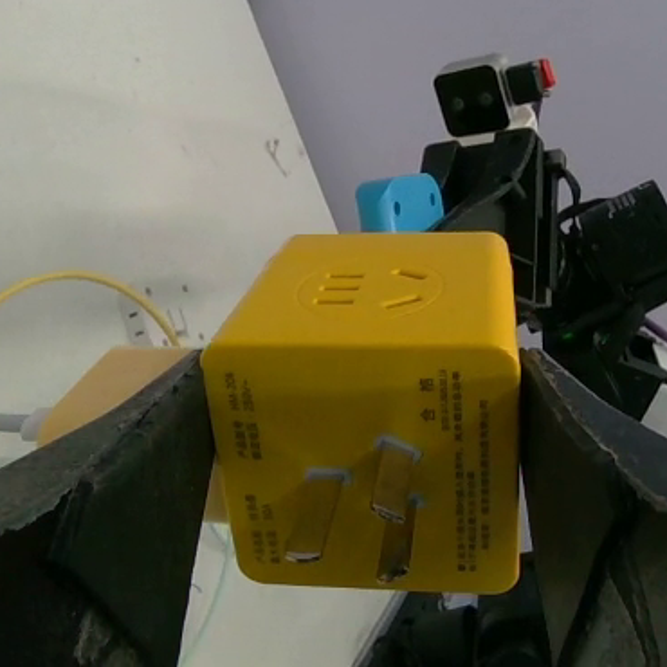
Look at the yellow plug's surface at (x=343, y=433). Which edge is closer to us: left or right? the right edge
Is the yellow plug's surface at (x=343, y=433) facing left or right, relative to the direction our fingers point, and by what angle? 8° left
